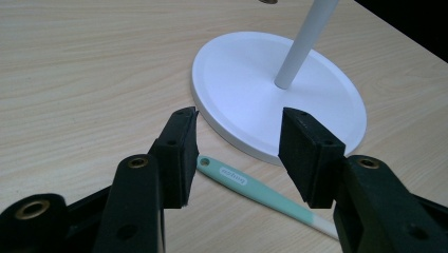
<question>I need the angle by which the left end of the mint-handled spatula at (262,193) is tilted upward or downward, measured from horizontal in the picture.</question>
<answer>up by 27 degrees</answer>
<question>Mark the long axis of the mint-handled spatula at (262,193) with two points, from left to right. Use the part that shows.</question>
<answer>(197,159) and (339,233)</answer>
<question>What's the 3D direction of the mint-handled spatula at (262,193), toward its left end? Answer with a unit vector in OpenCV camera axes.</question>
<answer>[-0.89, -0.45, 0.07]</answer>
